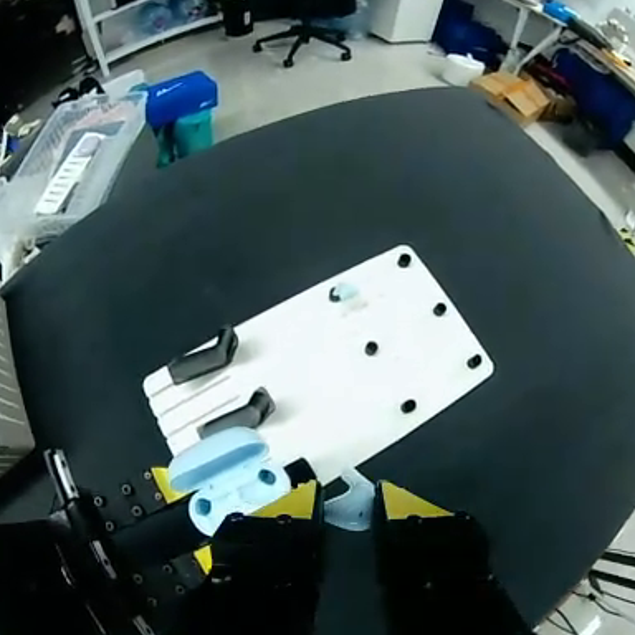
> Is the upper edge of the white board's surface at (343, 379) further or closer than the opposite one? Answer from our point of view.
Further.
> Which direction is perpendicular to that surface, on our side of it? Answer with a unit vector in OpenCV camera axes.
(0.02, -0.38, -0.93)
